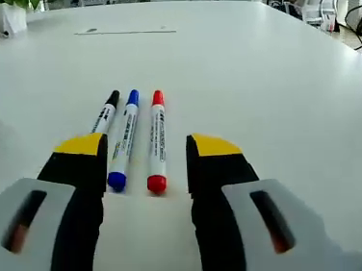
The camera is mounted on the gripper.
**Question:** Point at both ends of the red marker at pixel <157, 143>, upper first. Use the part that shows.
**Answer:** <157, 90> and <156, 194>

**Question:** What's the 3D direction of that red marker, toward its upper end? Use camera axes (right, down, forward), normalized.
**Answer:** [-0.10, -0.70, 0.70]

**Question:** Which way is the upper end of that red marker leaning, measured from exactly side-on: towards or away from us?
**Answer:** Away.

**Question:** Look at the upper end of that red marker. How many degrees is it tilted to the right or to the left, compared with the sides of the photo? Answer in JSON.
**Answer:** {"direction": "none", "degrees": 0}

